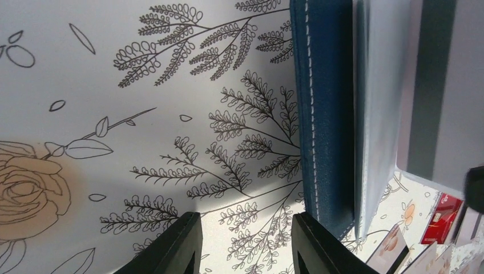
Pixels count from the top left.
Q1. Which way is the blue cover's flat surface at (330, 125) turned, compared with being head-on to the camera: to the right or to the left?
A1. right

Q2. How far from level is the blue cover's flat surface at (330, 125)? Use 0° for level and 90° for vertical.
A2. 3 degrees

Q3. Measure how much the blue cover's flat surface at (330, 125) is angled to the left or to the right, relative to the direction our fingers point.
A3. 29 degrees right

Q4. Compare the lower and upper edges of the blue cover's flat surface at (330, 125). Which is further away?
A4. lower

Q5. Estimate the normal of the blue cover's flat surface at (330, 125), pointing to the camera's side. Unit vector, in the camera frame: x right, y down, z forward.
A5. [0.47, 0.31, -0.83]

